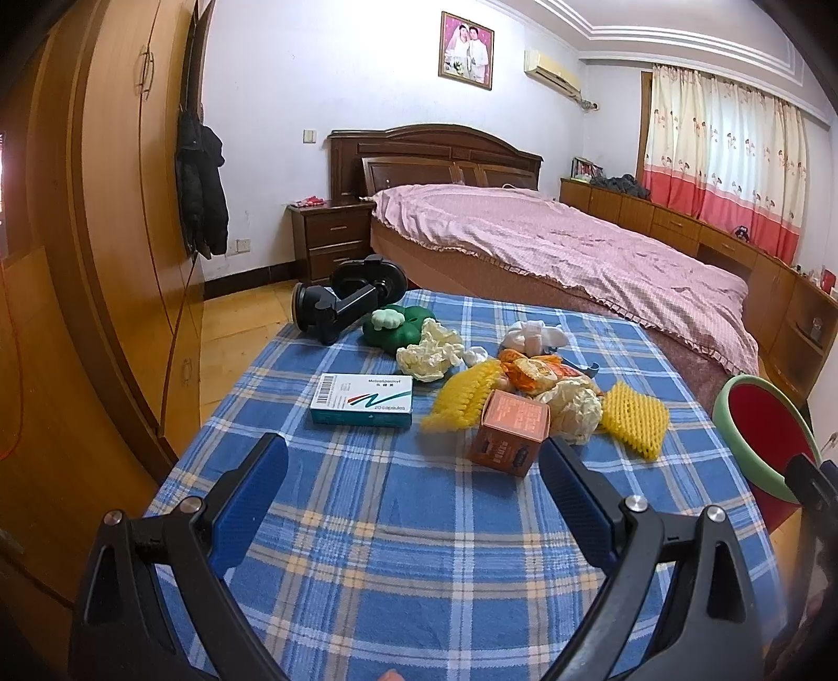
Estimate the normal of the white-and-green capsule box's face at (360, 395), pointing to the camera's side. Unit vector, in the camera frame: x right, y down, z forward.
x=0.01, y=-0.83, z=-0.56
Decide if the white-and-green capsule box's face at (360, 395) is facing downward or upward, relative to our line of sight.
Up.
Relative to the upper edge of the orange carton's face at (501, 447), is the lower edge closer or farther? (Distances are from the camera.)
Farther.
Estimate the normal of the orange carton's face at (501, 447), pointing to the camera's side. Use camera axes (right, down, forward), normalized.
x=-0.41, y=0.45, z=-0.79
